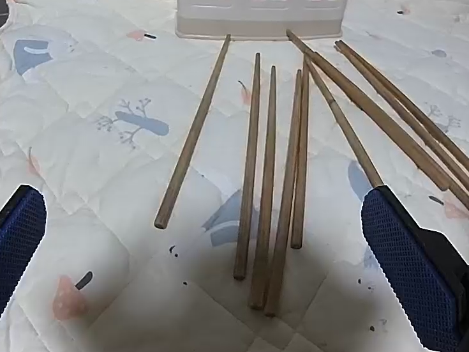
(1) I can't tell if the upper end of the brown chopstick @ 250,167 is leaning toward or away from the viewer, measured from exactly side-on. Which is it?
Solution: away
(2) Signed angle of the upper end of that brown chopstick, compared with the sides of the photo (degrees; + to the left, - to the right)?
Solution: -5
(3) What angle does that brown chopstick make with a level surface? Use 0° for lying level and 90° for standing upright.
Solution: 0 deg
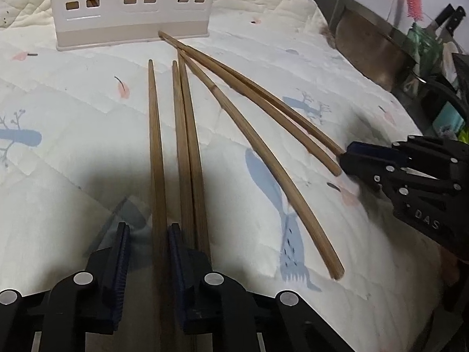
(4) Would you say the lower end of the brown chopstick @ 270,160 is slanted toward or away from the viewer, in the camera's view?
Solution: toward
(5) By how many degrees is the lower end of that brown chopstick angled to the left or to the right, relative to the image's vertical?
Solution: 35 deg right
